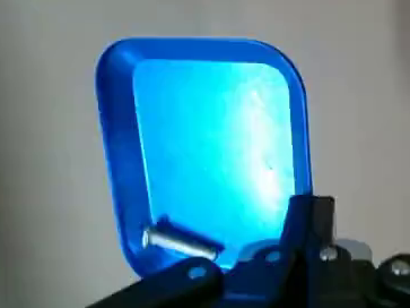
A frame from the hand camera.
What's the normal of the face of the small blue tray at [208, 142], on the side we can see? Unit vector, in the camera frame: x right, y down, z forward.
(-0.47, 0.38, -0.80)

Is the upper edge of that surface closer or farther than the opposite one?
closer

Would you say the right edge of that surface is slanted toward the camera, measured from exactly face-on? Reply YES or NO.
YES

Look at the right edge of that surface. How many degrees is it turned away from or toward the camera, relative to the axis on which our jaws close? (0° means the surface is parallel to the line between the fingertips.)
12° toward

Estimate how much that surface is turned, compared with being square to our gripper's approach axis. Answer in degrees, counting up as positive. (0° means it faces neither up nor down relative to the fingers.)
-5

